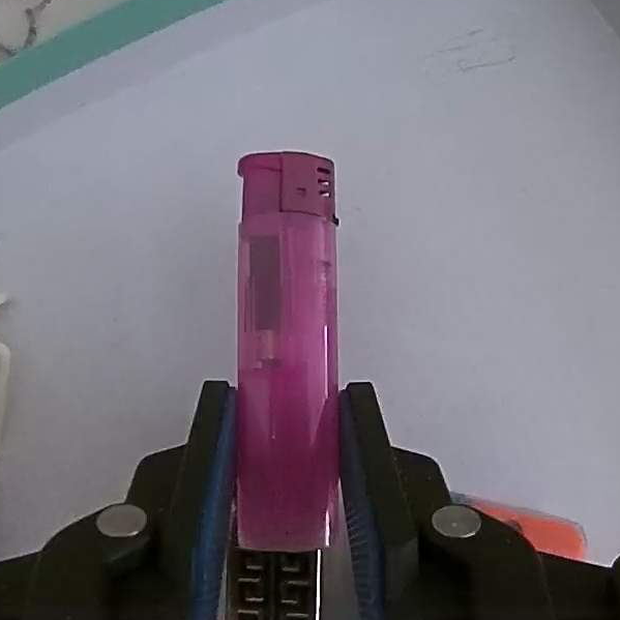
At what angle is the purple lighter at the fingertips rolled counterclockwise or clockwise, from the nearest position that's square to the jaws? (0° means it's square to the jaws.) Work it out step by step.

Ends: upper <284, 151>; lower <289, 551>
Axis, lower to upper (right, down, forward): (-0.02, -0.98, 0.17)
Fingers: (-0.05, -0.37, 0.93)
Result: CCW by 1 degree.

